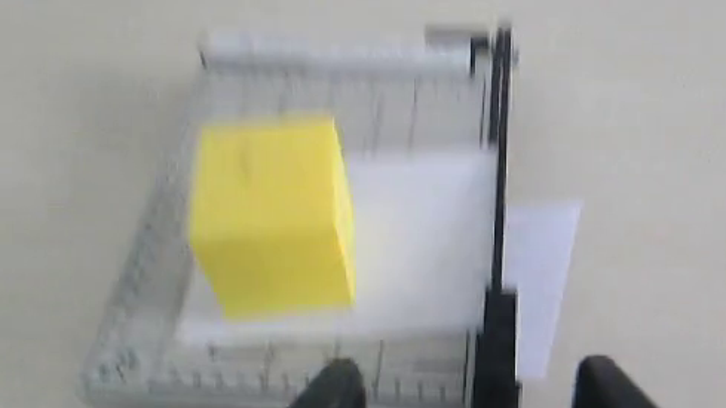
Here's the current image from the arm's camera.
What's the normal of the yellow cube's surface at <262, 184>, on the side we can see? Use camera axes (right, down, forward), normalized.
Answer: (-0.13, -0.59, -0.79)
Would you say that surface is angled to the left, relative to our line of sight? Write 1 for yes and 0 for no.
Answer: 1
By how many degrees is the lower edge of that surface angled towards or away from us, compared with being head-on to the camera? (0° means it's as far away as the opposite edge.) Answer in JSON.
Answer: {"direction": "towards", "degrees": 39}
